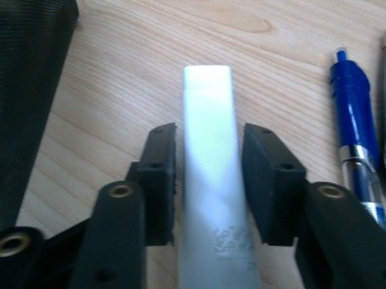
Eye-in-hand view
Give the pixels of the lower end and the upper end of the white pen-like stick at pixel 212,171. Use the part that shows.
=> 218,288 and 207,65
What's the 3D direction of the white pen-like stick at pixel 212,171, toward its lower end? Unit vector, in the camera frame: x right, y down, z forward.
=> x=0.02, y=0.92, z=-0.38
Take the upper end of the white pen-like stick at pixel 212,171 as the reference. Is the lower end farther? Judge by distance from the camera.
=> nope
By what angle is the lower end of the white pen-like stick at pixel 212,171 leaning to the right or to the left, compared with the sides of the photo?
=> right by 3 degrees
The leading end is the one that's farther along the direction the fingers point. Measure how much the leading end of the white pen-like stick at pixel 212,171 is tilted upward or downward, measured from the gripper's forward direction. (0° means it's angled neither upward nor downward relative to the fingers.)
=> up by 48 degrees
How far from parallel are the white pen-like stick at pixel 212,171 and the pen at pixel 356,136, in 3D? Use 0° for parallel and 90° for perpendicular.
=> 8 degrees
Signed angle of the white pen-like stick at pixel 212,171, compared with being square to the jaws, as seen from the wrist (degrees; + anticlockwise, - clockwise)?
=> 0
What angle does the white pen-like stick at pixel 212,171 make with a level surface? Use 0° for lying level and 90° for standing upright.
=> 2 degrees
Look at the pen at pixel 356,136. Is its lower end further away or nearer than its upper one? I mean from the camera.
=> nearer
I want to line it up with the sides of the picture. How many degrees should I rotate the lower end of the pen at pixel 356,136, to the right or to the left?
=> turn it left by 8 degrees
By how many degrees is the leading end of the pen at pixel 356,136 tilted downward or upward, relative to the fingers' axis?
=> up by 48 degrees
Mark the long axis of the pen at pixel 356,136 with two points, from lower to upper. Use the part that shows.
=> 369,228 and 344,48
